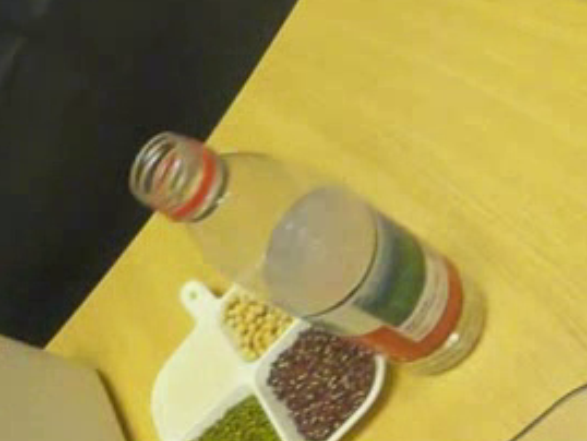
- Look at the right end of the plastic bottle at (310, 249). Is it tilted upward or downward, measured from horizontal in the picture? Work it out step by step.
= Ends: right (466, 355); left (140, 152)
Result: Downward.
